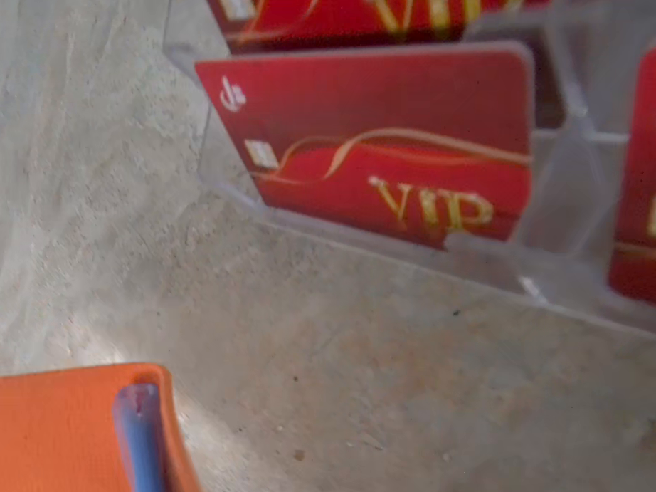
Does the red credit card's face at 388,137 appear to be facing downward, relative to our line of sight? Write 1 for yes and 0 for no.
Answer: 1
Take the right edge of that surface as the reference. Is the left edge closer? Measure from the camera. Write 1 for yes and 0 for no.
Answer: 0
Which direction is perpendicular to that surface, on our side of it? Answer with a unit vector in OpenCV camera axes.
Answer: x=-0.58, y=0.71, z=-0.41
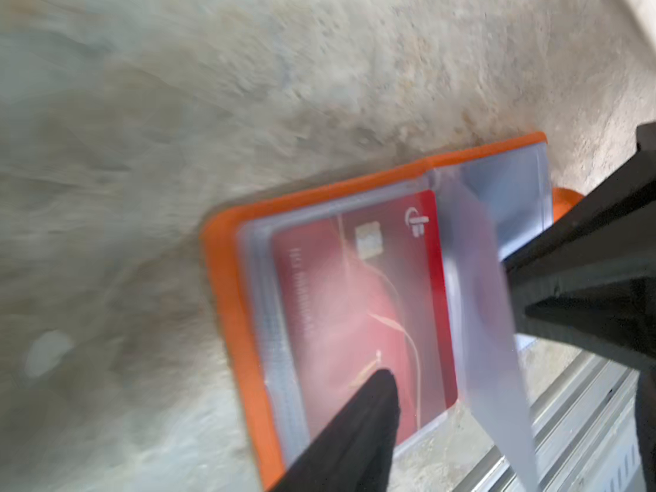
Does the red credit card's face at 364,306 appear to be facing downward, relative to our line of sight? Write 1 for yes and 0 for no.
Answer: 1
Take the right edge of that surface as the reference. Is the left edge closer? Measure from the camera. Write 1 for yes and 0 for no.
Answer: 1
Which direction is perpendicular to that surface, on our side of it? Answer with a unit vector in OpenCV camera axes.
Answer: x=0.28, y=0.26, z=-0.92
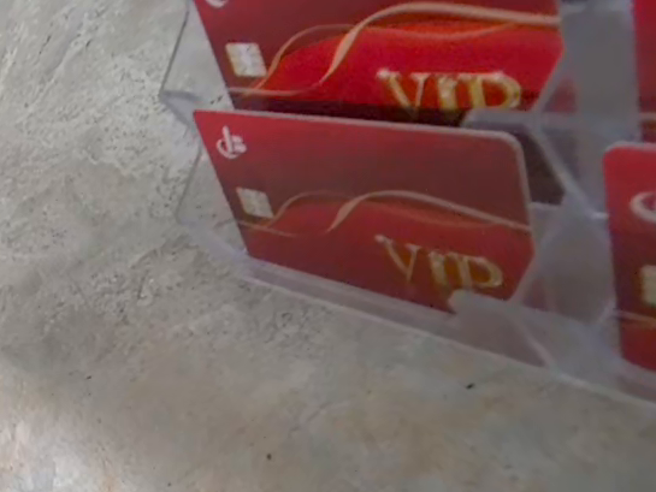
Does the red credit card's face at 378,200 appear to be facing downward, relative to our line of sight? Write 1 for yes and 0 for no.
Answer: 1
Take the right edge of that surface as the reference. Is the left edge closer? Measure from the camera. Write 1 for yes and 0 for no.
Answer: 0
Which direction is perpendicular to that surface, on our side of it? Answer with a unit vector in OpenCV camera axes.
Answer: x=-0.62, y=0.61, z=-0.48
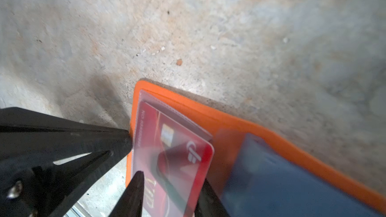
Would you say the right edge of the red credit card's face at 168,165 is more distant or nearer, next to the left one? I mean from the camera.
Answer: Nearer
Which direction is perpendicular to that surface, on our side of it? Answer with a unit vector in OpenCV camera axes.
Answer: x=-0.52, y=0.22, z=-0.82
